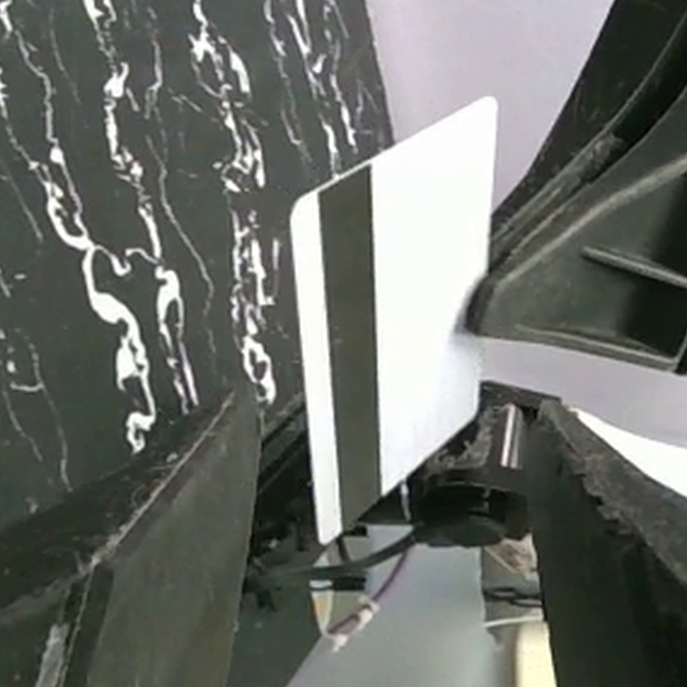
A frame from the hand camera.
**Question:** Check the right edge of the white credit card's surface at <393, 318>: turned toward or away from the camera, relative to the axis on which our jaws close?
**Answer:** away from the camera

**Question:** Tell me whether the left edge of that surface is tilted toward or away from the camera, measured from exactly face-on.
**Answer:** toward the camera

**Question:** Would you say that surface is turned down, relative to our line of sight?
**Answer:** yes

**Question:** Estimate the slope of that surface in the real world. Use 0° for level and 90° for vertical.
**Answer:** 29°

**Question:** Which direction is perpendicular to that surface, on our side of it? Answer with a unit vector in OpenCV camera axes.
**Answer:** [0.73, 0.39, -0.56]

